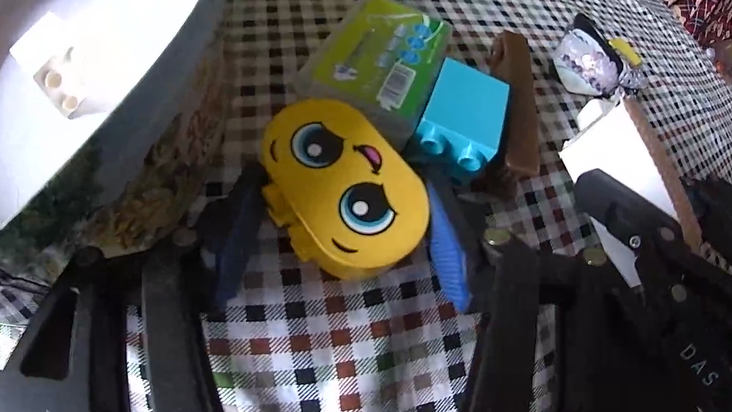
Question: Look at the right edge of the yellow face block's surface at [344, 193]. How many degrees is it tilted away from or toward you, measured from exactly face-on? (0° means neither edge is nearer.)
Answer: away by 6 deg

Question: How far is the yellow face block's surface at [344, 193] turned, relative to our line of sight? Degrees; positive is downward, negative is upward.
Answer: -21

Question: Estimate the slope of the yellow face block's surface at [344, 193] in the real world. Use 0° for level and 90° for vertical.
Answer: 2 deg

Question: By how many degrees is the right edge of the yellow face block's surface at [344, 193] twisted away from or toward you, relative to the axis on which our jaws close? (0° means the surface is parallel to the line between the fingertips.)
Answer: away by 4 deg

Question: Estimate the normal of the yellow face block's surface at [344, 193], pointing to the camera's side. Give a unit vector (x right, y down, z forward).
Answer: (0.15, -0.32, -0.93)

